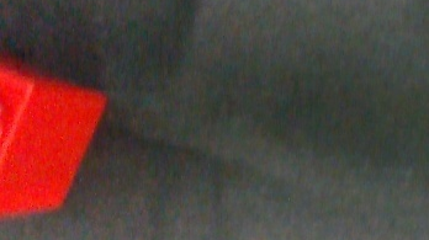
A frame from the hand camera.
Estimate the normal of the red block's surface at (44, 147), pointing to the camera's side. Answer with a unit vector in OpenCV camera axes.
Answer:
x=0.88, y=0.39, z=-0.27
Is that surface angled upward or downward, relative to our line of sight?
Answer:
Down.
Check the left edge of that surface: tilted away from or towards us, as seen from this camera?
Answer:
Towards.
